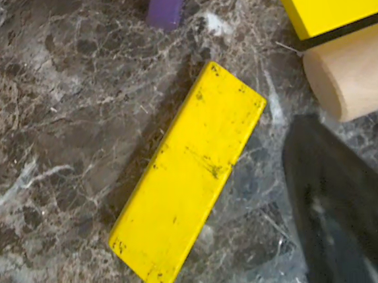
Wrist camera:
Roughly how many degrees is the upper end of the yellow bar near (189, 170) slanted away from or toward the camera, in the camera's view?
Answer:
Toward by 3°
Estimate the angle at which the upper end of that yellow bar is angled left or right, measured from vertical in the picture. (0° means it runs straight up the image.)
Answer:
Right by 28°
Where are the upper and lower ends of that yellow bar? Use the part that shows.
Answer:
(237, 78) and (134, 274)
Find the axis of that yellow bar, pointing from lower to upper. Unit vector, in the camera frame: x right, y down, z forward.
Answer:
[0.55, -0.83, -0.02]
